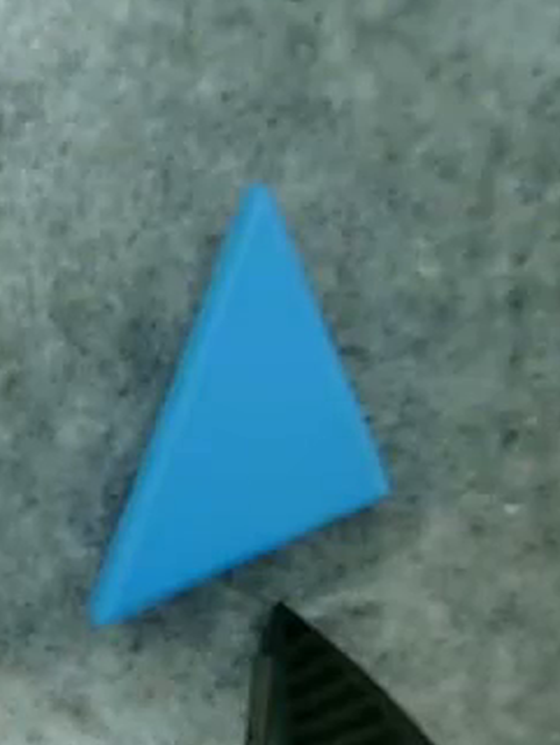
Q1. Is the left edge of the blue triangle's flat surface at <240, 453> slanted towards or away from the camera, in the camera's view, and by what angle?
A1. 10 degrees towards.

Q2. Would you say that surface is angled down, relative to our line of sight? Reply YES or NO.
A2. YES

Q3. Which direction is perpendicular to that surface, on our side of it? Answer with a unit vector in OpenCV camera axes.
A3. [0.20, 0.09, -0.98]

